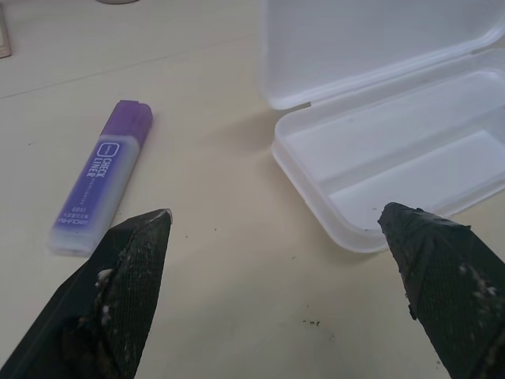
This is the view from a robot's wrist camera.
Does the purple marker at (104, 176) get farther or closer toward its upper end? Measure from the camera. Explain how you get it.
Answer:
Ends: upper (140, 101); lower (67, 256)
Axis, lower to upper (right, down, forward): x=0.08, y=-0.79, z=0.61
Result: farther
